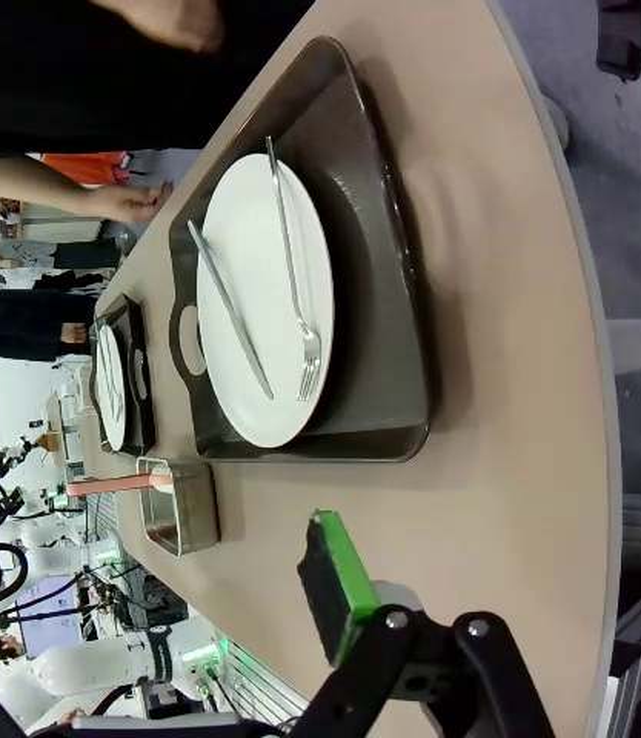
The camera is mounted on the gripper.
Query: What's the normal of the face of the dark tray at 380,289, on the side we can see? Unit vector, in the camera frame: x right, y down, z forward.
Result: (-0.78, 0.08, -0.62)
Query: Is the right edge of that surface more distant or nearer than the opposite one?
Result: Nearer
